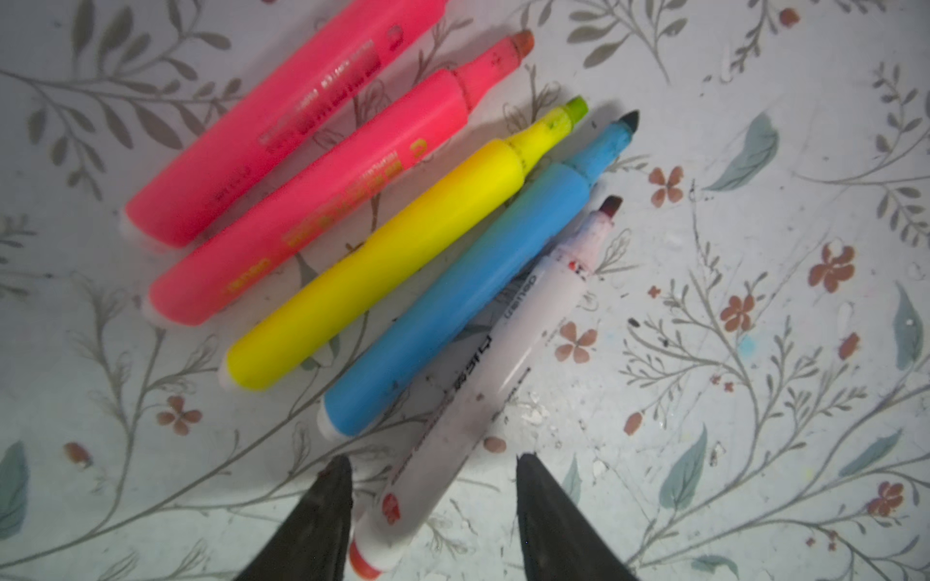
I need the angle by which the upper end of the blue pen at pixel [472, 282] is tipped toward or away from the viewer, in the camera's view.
4° away from the viewer
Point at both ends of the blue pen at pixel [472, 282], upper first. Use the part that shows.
[638, 113] and [321, 433]
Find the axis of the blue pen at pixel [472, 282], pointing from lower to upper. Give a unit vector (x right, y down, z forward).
(0.73, -0.69, 0.01)
